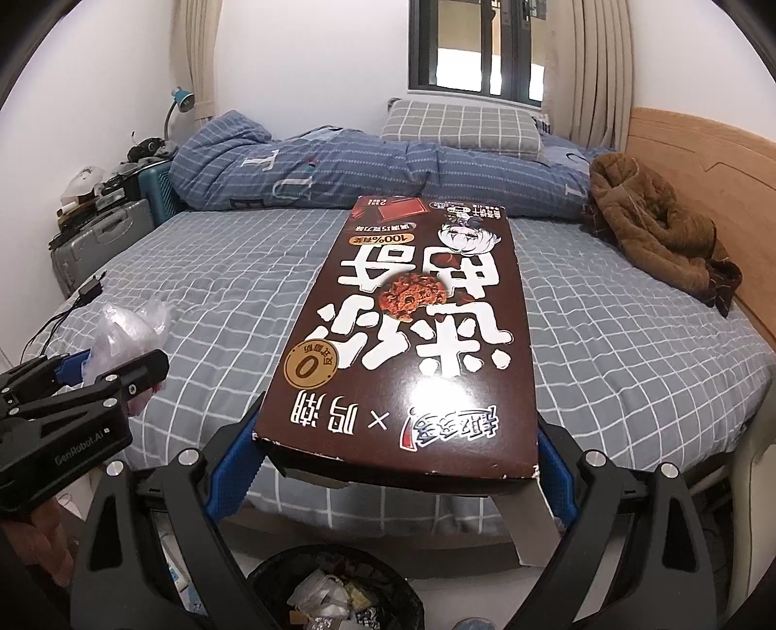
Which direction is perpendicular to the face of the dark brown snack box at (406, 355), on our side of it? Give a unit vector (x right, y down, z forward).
[-0.08, -0.65, -0.76]
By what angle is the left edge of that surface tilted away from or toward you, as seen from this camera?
Away from me by 2 deg
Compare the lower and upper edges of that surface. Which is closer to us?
The lower edge
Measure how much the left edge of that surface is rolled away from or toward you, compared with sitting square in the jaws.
Away from me by 4 deg
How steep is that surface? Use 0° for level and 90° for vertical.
15 deg
